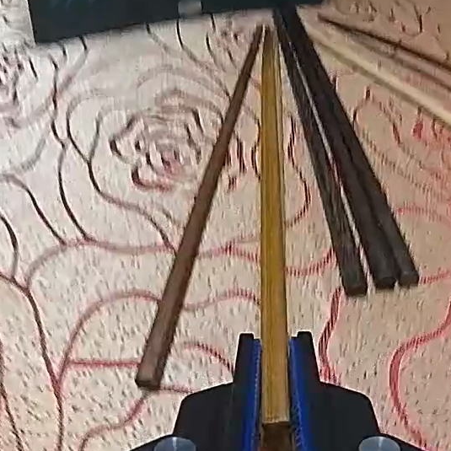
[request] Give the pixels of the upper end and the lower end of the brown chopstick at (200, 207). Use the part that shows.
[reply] (261, 27) and (146, 389)
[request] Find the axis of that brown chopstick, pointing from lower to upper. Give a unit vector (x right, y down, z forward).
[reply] [0.18, -0.70, 0.69]
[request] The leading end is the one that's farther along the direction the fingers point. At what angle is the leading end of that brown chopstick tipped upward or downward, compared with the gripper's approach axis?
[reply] 29° up
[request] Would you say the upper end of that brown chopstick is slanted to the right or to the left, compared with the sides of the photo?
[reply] right
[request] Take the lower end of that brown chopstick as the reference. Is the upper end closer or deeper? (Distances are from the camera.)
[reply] deeper
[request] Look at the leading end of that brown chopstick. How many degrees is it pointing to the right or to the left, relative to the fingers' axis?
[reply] 9° right
